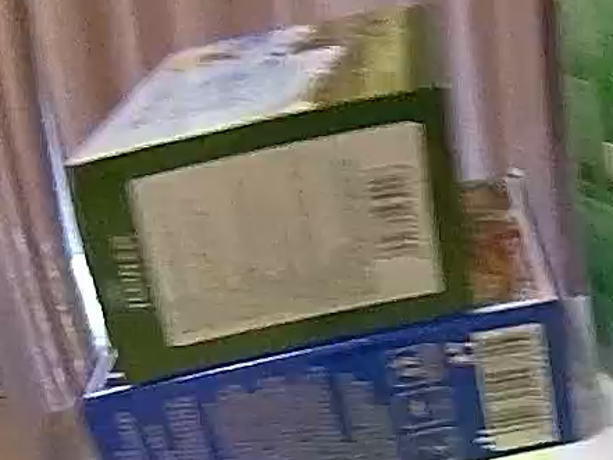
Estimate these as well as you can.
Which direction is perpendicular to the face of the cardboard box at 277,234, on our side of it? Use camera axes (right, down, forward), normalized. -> (-0.06, 0.35, -0.93)
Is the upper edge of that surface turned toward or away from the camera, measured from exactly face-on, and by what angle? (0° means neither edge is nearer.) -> 21° toward
